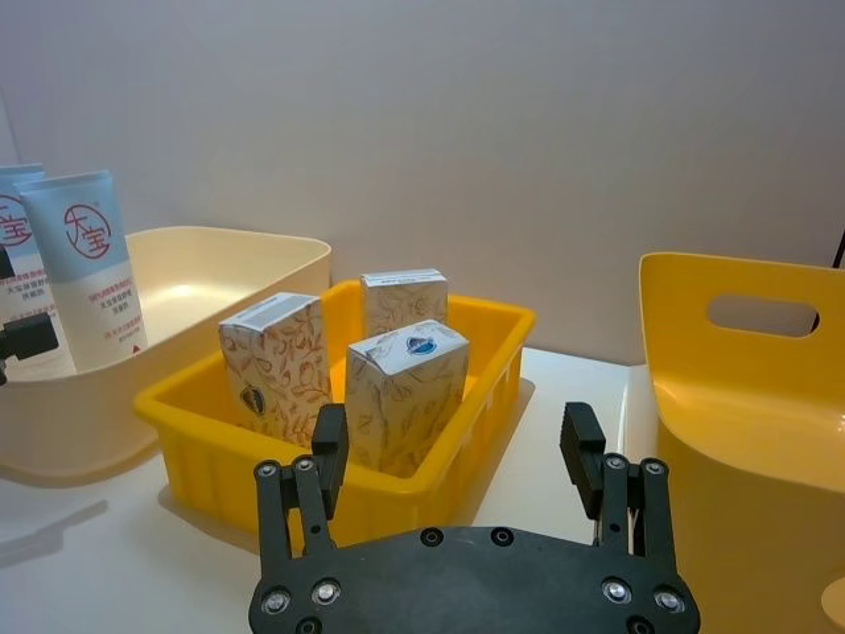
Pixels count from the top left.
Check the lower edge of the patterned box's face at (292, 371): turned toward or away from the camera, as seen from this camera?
away
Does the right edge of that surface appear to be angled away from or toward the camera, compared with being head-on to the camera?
away
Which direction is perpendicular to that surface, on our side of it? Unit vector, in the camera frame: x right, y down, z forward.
(0.90, 0.11, -0.42)
